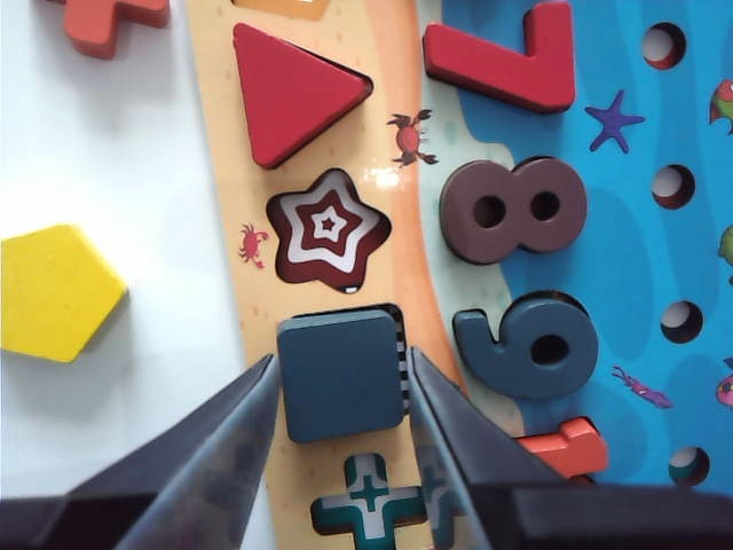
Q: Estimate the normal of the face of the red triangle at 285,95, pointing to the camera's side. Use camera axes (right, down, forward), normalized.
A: x=-0.05, y=0.13, z=-0.99
